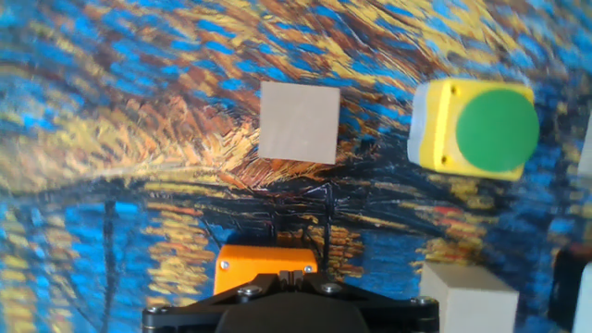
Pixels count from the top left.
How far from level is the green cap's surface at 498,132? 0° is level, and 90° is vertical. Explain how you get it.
Normal (right, down, forward): (0.02, 0.14, -0.99)
Up: (0.05, 0.11, -0.99)
Result: 2 degrees.

